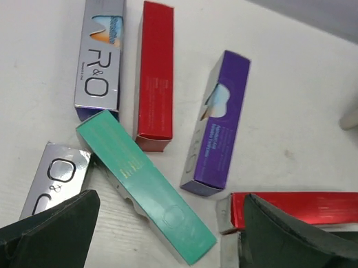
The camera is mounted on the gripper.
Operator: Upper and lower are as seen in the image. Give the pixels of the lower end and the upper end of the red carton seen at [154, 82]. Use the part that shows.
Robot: [152, 151] and [156, 2]
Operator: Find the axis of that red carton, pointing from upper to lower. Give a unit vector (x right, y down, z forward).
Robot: (0.00, 0.92, -0.39)
